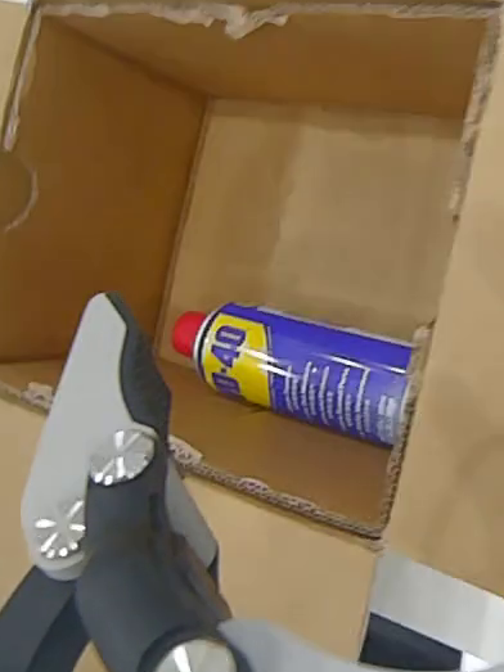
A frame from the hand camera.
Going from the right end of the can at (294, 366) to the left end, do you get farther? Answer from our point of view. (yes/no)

yes

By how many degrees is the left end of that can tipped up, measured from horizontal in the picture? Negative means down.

18

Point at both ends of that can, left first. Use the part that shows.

(173, 326) and (408, 402)

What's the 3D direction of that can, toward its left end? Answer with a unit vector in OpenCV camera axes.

(-0.75, -0.25, 0.61)

